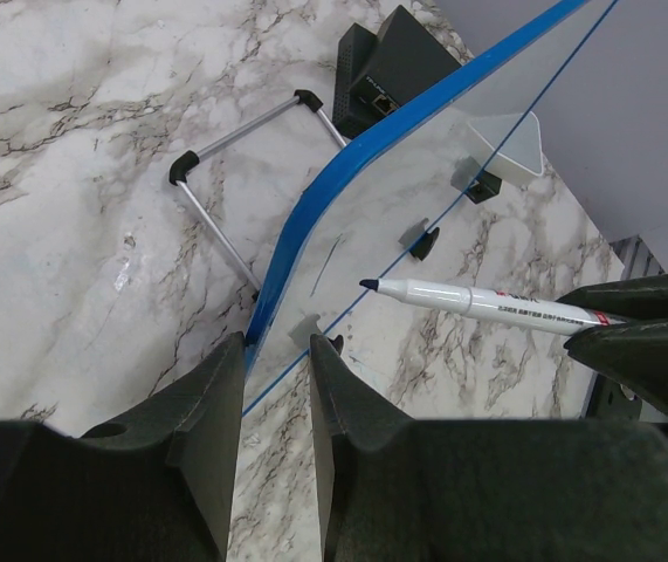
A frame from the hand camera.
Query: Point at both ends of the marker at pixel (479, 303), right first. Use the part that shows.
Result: (624, 331) and (360, 281)
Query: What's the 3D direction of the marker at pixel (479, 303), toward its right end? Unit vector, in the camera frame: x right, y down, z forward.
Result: [0.96, 0.18, 0.20]
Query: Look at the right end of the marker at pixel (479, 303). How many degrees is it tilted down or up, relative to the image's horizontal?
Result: down by 11 degrees
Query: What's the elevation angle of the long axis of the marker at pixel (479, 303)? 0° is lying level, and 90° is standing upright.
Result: 20 degrees
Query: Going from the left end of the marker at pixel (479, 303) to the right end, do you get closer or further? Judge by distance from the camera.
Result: further
